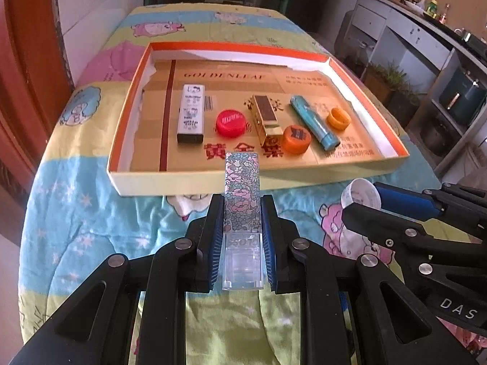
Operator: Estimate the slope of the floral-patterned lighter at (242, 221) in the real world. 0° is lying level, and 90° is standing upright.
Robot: 12 degrees
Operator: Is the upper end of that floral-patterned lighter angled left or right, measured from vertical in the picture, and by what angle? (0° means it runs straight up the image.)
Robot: 1 degree left
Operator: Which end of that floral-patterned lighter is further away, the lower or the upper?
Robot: The upper end
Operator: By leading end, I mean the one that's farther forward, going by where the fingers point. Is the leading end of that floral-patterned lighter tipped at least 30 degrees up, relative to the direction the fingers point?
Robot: Yes
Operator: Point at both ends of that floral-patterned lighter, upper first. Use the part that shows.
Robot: (241, 152) and (243, 289)
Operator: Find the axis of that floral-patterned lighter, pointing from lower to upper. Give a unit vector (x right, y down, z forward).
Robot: x=-0.02, y=-0.93, z=0.36
